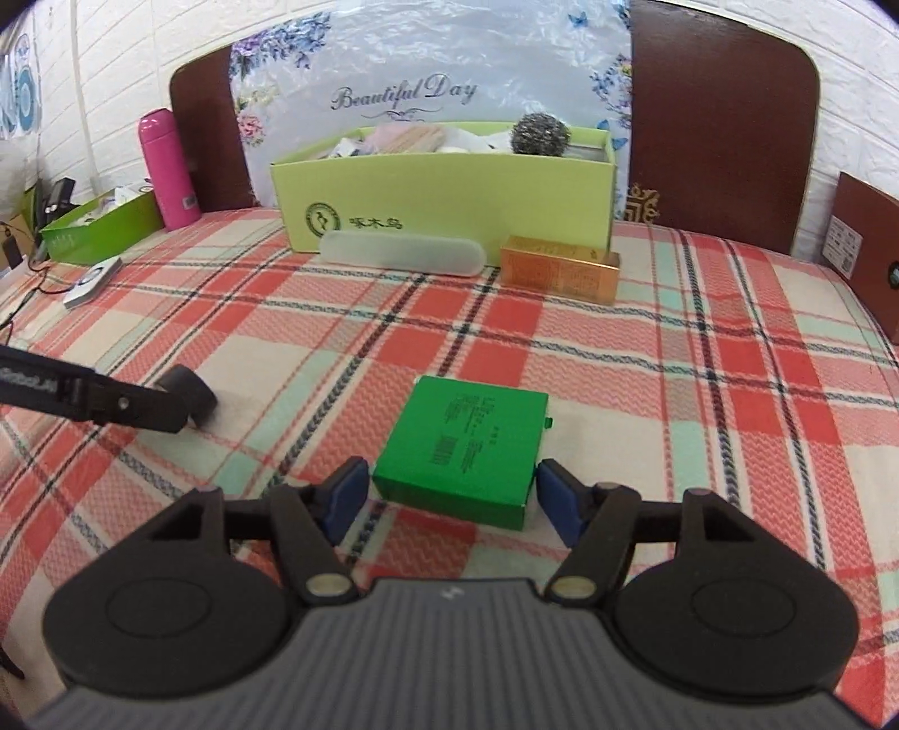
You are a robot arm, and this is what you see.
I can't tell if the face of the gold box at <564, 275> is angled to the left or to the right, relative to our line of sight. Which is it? To the left
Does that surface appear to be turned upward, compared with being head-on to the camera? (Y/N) N
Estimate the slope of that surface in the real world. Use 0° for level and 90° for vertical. 90°
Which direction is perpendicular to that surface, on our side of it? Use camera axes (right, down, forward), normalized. x=-0.36, y=0.62, z=-0.69
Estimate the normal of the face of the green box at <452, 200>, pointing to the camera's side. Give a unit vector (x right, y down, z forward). x=-0.32, y=0.64, z=-0.70
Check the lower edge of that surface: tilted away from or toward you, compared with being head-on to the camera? Away from me
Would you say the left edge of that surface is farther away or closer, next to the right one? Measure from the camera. Farther away
